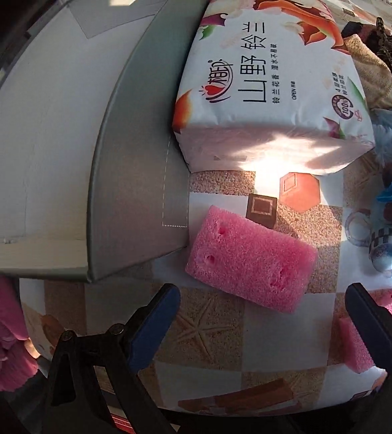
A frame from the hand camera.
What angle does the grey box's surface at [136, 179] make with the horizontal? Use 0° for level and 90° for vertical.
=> 90°
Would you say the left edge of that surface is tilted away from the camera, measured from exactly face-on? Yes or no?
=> No
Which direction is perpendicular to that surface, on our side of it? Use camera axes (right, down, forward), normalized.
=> x=0.98, y=0.01, z=-0.18
